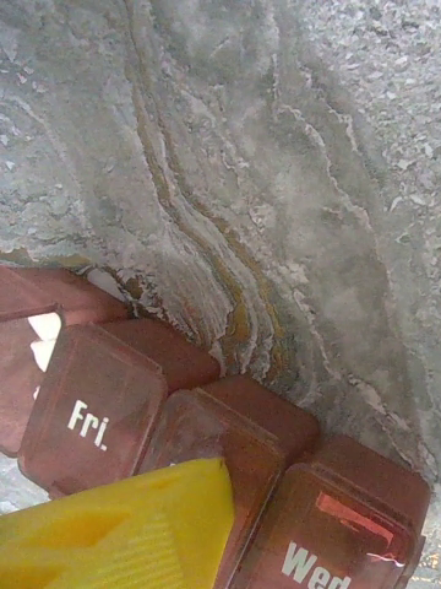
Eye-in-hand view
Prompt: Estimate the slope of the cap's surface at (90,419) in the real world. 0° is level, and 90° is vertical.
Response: 3 deg

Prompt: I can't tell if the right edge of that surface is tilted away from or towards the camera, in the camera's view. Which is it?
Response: Towards

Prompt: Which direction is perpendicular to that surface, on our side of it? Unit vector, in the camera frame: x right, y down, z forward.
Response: x=-0.58, y=0.03, z=-0.82

